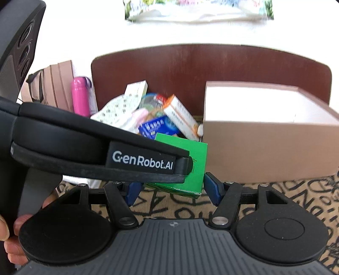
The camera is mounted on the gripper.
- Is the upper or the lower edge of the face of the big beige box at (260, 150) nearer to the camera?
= The upper edge.
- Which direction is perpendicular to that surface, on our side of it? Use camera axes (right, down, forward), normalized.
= [-0.22, 0.54, -0.81]
